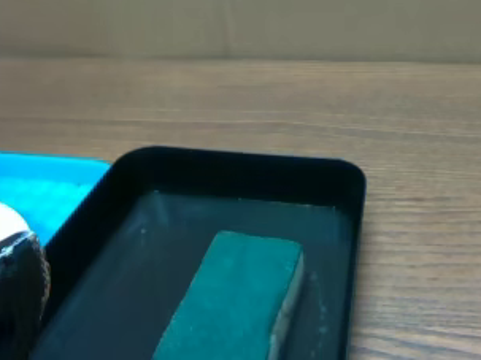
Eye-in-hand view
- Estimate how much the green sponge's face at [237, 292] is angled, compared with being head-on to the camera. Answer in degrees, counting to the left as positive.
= 8
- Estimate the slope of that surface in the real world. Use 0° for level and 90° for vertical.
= 2 degrees
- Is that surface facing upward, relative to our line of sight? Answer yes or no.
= Yes
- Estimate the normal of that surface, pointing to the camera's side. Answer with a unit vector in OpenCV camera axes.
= x=-0.09, y=-0.79, z=-0.61
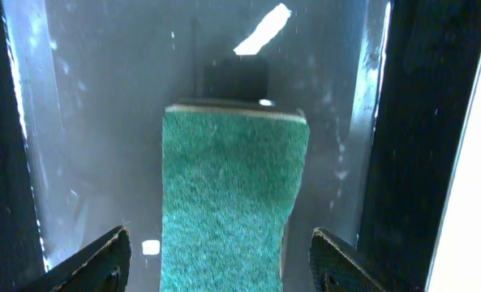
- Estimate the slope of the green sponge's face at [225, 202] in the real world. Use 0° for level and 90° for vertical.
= 2 degrees
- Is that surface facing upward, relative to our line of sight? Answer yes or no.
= No
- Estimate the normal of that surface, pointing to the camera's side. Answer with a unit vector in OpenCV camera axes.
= x=0.00, y=0.22, z=-0.98
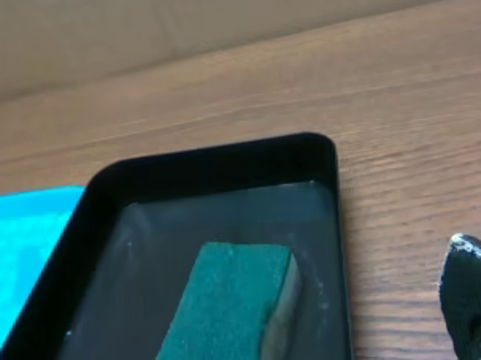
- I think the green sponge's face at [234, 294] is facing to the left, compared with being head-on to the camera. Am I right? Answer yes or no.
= Yes
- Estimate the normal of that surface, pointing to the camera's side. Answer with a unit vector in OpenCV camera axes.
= x=-0.25, y=-0.75, z=-0.61
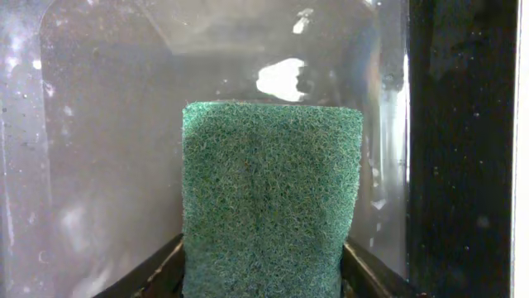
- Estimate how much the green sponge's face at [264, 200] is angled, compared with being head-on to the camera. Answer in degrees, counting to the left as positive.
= 0
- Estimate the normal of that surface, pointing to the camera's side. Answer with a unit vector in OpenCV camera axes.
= x=0.00, y=0.06, z=-1.00
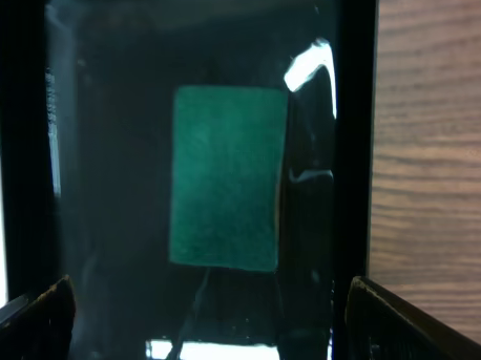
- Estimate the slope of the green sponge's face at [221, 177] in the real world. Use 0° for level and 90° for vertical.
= 1 degree
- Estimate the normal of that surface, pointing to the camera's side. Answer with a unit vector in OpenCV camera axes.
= x=-0.07, y=0.14, z=-0.99
